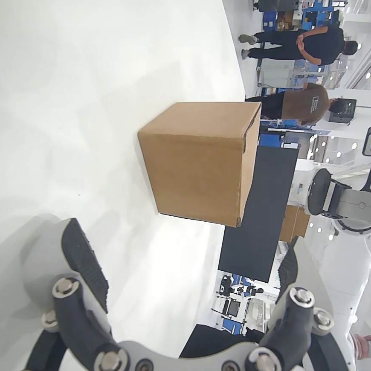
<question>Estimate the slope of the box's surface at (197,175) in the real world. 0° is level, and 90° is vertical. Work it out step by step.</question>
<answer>Normal (right, down, forward): x=-0.36, y=0.51, z=-0.78
Up: x=0.92, y=0.12, z=-0.37
Result: 89°</answer>
